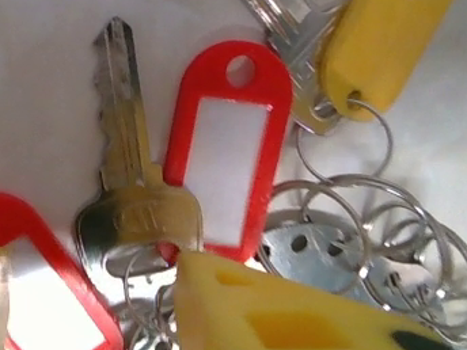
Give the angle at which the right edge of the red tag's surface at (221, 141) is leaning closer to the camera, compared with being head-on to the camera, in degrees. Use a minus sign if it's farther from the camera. -28
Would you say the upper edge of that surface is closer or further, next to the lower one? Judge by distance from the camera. Closer.
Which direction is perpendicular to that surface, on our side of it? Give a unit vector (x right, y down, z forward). [0.45, 0.36, -0.81]
